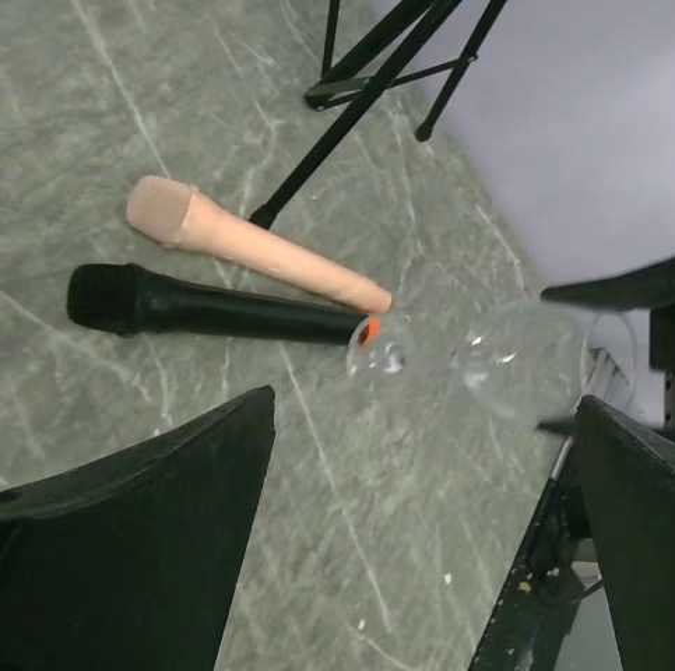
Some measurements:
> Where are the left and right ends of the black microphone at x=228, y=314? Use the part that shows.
x=67, y=295 and x=363, y=329
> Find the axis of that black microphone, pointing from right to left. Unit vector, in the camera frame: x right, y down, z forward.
x=-0.77, y=-0.08, z=-0.63
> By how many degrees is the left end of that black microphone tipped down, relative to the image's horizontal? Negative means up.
-7
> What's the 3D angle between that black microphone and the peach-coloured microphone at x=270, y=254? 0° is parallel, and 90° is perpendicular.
11°
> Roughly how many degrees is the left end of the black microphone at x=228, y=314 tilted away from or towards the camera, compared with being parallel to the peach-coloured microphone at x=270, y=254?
4° towards the camera
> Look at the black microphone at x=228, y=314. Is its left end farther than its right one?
No
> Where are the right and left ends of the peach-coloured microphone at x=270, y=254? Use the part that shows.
x=389, y=305 and x=131, y=195
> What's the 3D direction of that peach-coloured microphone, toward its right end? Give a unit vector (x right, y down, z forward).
x=0.77, y=0.27, z=0.57
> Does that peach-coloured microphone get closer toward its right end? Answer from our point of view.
No
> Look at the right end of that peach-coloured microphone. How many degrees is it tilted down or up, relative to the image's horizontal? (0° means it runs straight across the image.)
23° down
